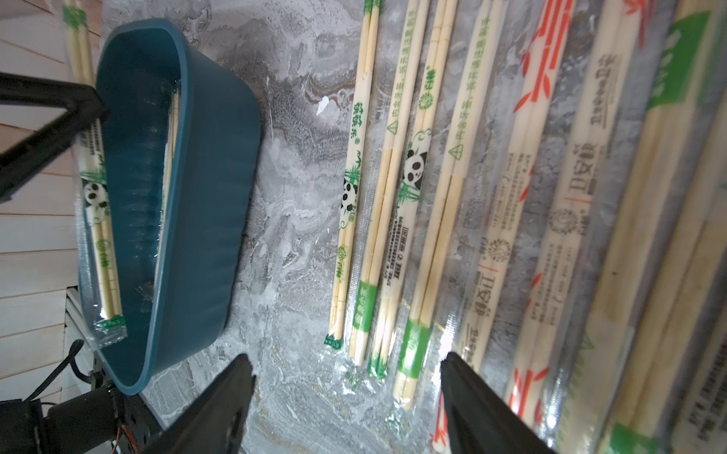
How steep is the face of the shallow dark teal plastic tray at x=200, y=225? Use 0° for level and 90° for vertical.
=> 78°
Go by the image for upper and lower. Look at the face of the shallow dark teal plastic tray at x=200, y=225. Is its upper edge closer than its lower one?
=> yep
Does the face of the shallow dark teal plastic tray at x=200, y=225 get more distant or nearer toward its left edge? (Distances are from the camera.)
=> nearer
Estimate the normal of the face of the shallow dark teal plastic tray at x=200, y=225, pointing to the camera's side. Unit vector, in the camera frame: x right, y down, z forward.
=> (0.91, 0.29, -0.28)
